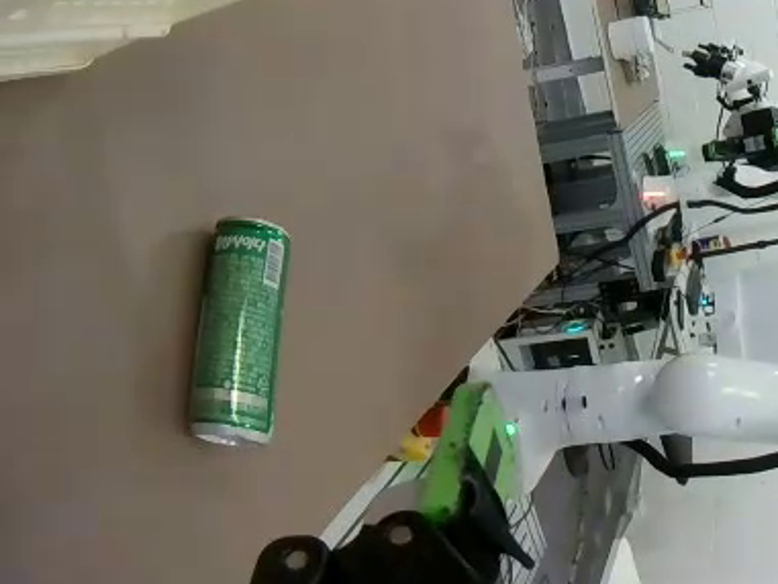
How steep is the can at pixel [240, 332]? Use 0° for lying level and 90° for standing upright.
1 degree

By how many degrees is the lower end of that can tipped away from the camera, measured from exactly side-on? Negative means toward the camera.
-14

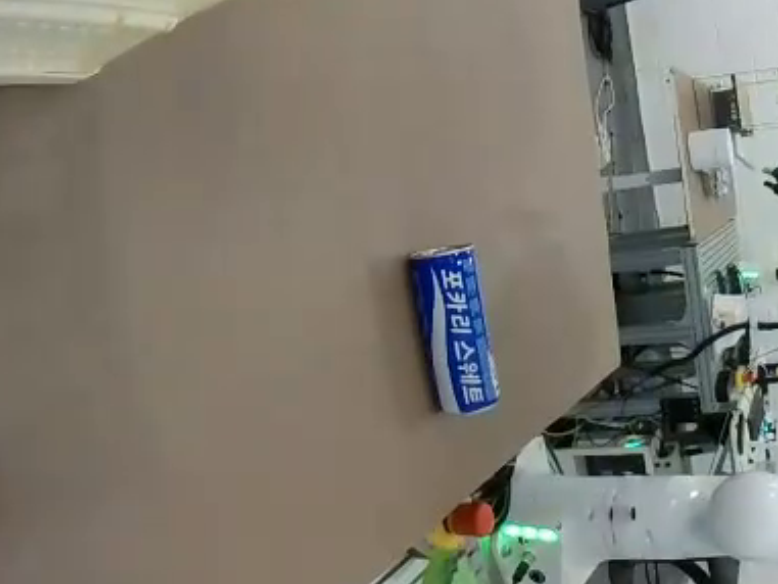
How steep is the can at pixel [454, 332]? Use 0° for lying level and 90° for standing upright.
1 degree

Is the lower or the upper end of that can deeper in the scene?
Lower

